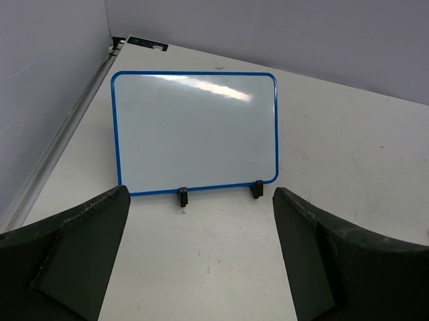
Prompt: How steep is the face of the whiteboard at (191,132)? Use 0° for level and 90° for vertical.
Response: 39 degrees

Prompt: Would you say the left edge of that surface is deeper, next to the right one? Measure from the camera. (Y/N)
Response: N

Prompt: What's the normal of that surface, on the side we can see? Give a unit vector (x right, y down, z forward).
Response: (0.26, 0.10, -0.96)

